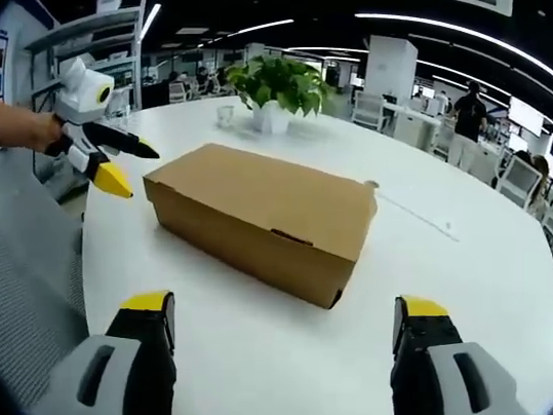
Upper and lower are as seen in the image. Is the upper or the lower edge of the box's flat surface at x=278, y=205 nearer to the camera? the lower edge
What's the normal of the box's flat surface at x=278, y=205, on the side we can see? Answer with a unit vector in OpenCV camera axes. [0.06, -0.82, -0.58]
